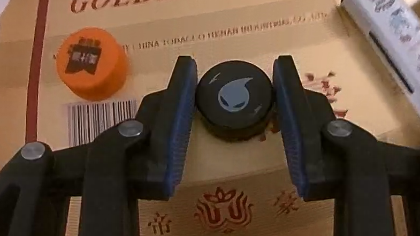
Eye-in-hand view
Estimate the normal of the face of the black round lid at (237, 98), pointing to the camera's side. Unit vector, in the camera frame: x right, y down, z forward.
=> [-0.22, -0.08, -0.97]
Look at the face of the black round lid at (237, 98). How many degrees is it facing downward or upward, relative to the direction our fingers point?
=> 44 deg up
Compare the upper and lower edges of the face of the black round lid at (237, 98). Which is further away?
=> upper
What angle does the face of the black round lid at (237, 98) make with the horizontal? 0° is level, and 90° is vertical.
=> 12 deg
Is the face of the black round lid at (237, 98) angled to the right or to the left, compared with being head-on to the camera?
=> left
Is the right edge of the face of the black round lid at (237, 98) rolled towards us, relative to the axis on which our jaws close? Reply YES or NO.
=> YES
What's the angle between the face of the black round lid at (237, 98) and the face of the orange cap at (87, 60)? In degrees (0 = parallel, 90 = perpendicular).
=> 14 deg
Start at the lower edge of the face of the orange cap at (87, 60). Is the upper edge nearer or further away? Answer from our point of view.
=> further away
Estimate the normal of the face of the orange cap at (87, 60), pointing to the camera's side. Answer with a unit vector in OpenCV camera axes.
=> [0.02, -0.16, -0.99]
